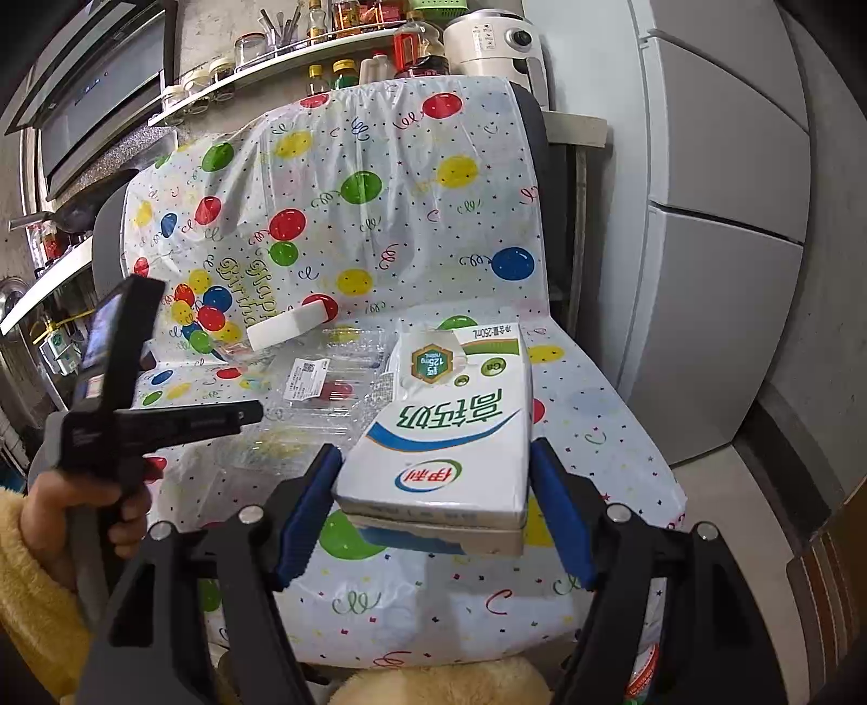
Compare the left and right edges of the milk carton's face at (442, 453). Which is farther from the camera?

the left edge

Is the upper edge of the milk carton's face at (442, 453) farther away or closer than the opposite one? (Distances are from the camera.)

farther away

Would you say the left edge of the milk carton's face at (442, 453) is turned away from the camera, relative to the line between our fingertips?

yes

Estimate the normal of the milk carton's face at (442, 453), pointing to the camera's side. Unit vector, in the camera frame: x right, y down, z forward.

[-0.18, -0.88, -0.43]

